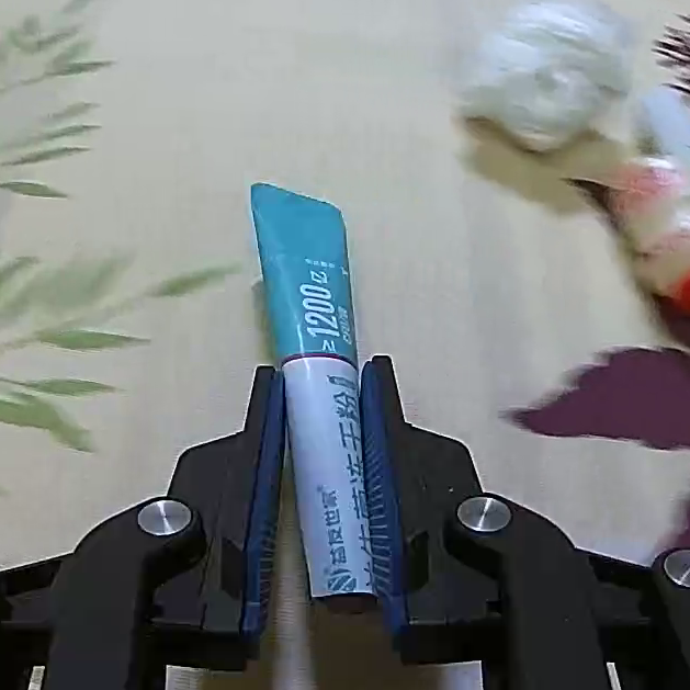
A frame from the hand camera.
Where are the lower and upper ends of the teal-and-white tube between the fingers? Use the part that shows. (343, 597) and (294, 179)
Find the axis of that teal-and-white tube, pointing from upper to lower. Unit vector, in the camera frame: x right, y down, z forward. x=0.12, y=0.77, z=-0.63
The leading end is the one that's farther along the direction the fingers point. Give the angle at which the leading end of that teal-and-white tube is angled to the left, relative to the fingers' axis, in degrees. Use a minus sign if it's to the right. 6
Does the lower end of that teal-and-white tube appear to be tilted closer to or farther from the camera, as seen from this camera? closer to the camera
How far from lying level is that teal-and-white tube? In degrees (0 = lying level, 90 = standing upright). 10 degrees
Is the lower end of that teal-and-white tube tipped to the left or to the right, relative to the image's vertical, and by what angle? 7 degrees to the right
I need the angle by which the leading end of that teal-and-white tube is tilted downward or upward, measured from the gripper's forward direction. 24 degrees upward
